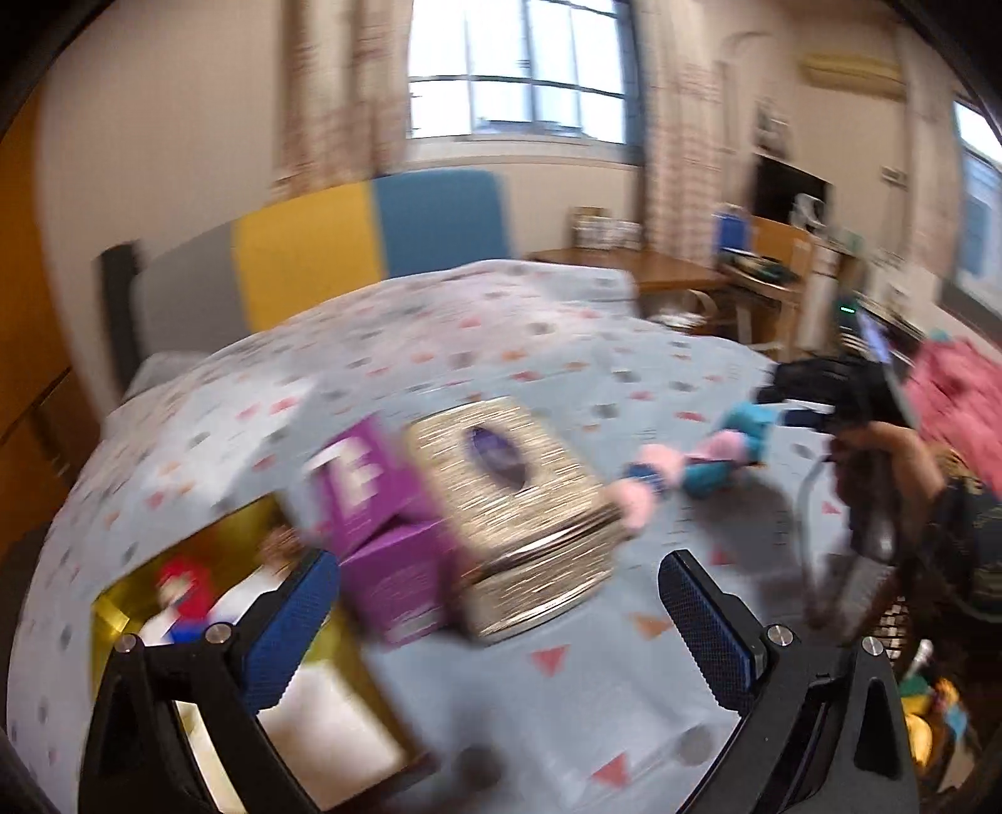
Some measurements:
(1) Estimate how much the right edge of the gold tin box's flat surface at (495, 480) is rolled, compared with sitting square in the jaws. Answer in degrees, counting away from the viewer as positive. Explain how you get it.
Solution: Normal (right, down, forward): x=-0.02, y=-0.84, z=-0.54
Line between the fingertips: x=1.00, y=0.01, z=0.02
Result: -2
